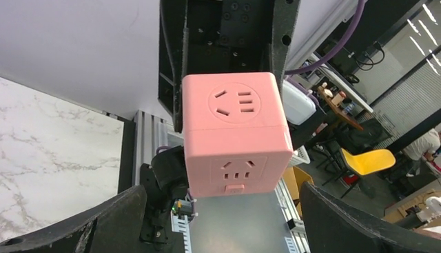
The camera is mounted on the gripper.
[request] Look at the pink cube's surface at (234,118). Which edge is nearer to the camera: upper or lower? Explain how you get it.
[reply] Normal (right, down, forward): (0.03, -0.57, -0.82)
Result: the lower edge
